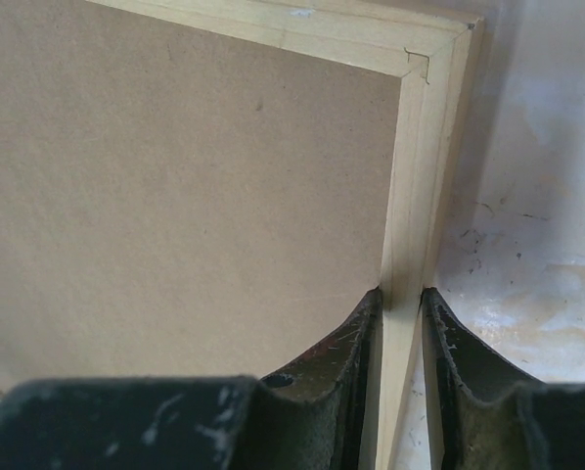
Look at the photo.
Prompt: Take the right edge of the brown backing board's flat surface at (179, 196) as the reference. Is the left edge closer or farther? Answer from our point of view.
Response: farther

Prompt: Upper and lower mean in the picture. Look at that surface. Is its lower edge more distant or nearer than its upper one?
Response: more distant

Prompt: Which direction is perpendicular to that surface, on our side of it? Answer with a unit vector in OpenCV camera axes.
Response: [-0.53, 0.53, -0.66]

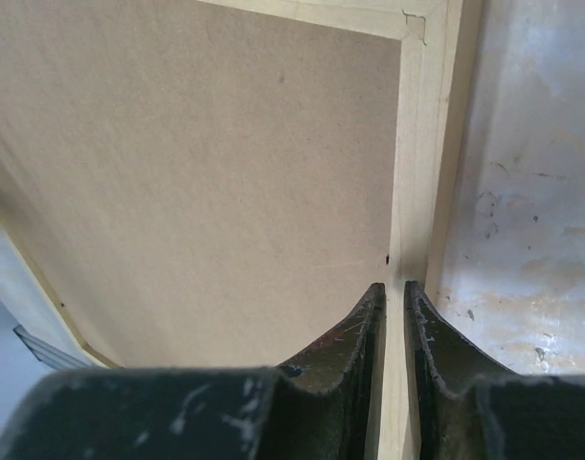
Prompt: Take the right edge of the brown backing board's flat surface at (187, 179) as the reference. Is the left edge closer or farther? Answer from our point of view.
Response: farther

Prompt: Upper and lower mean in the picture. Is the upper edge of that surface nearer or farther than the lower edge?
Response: nearer

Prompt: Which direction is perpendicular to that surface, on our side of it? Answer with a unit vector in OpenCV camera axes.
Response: [-0.63, 0.51, -0.59]

